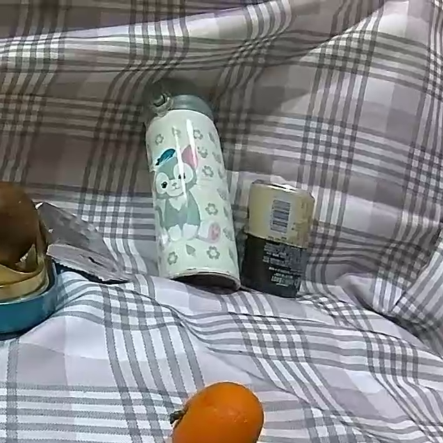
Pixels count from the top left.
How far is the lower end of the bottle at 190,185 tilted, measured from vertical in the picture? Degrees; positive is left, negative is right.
-8
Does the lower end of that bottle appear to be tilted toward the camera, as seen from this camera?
yes
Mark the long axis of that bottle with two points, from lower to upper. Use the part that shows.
202,292 and 170,79
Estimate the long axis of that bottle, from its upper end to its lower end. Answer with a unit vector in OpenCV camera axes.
[0.09, 0.90, -0.43]
